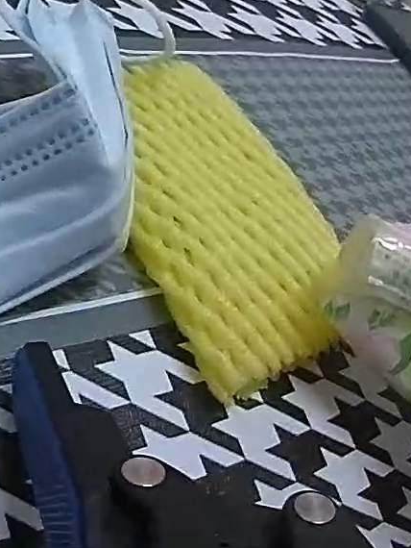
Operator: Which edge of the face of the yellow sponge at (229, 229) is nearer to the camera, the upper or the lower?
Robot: Lower
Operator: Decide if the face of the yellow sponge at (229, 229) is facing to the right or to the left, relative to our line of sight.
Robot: Right
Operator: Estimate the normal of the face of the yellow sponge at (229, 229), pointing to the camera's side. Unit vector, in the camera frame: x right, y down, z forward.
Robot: (0.42, -0.53, -0.73)
